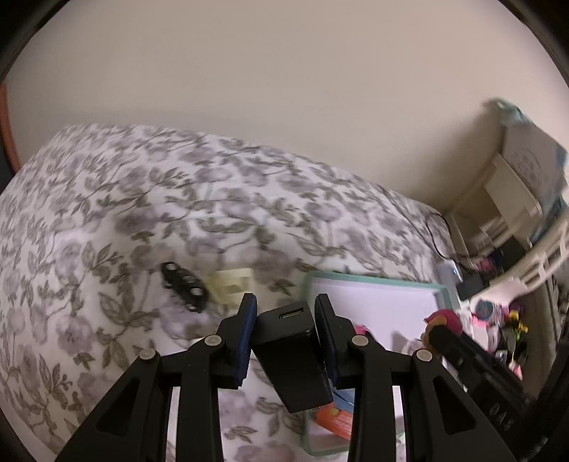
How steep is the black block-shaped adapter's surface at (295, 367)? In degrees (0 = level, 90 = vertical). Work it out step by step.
Normal (right, down, forward): [0.03, 0.11, -0.99]
Up: [0.25, -0.59, -0.77]
Result: 45°.
